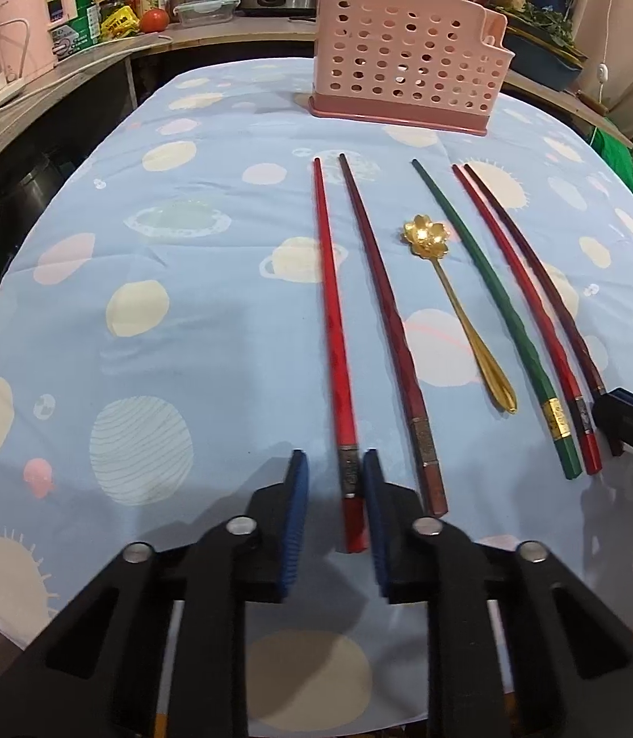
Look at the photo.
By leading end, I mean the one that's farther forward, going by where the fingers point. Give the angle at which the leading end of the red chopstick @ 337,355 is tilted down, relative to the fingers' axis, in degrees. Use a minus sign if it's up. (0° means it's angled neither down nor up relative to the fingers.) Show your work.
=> Ends: upper 316,159; lower 357,552
Axis, lower to upper (right, down, forward): x=-0.07, y=-0.90, z=0.44
Fingers: x=0.04, y=-0.27, z=0.96
Result: -49
